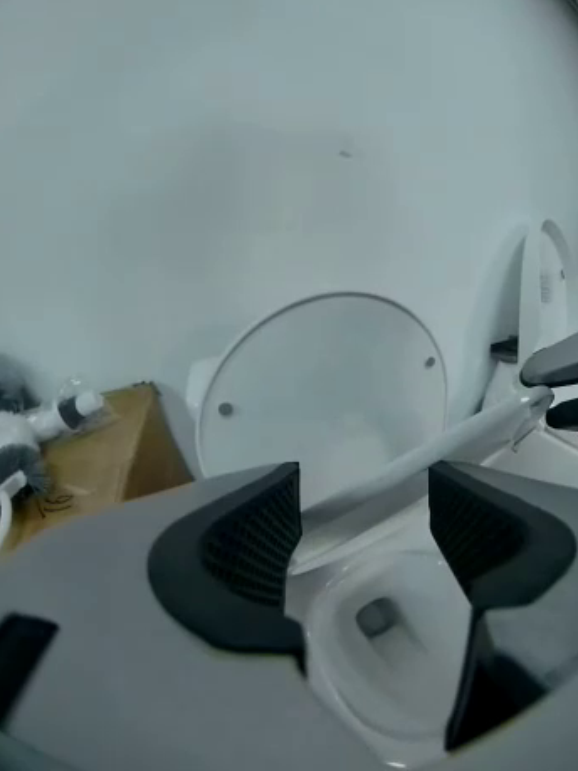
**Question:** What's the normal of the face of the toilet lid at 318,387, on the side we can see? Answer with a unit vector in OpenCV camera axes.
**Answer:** x=0.22, y=0.37, z=-0.90

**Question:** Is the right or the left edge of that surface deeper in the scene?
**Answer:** The right edge

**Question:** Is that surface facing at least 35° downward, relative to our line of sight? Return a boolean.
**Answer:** False

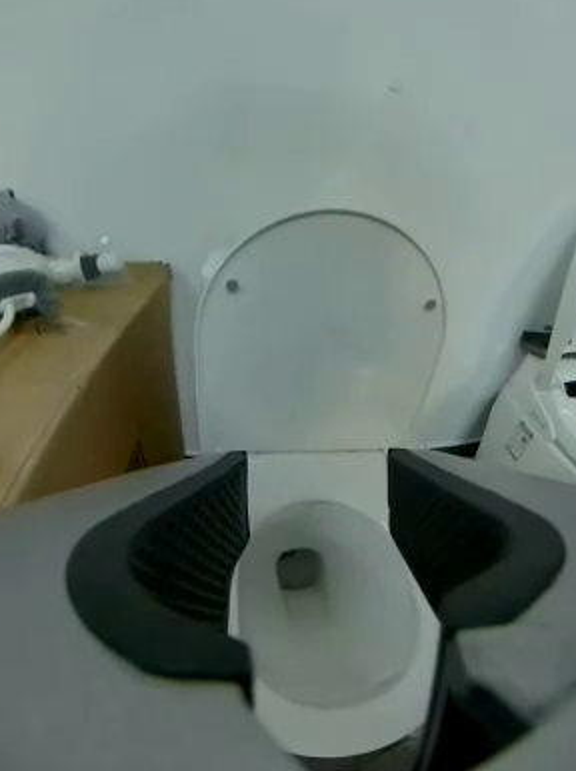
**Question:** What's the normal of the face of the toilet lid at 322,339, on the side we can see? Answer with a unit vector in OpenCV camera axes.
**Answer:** x=0.10, y=0.56, z=-0.82

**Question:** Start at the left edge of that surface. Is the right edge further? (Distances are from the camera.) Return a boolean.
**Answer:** True

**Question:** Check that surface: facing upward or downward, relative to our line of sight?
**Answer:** Down

